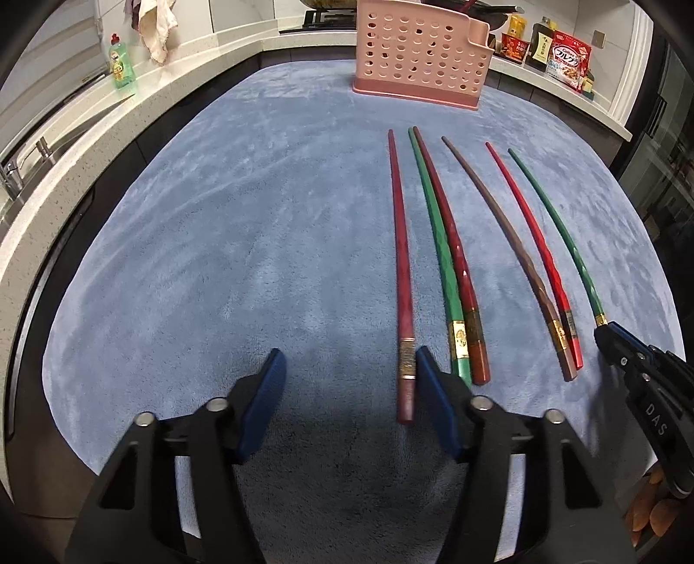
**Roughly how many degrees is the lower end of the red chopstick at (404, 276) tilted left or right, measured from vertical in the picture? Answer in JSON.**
{"direction": "right", "degrees": 3}

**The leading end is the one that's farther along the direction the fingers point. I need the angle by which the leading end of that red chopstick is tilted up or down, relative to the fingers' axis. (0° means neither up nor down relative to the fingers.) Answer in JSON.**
{"direction": "up", "degrees": 44}

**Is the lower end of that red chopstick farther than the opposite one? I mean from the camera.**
Nope

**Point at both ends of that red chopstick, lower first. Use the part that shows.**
(406, 423) and (389, 130)

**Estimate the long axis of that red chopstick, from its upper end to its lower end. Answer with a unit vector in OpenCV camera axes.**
(-0.07, 0.86, -0.51)

